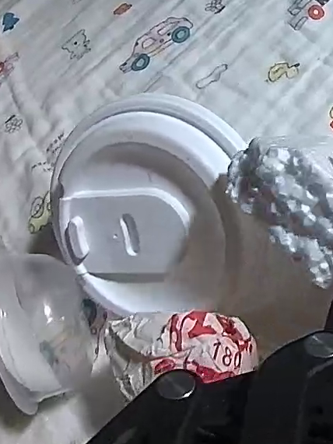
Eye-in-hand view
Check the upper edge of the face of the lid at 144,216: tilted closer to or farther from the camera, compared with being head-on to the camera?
closer

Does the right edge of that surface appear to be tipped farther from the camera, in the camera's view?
no

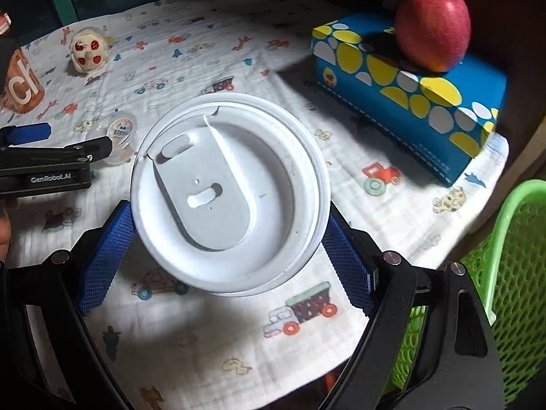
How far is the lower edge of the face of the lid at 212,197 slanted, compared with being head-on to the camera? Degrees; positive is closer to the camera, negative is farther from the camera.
-3

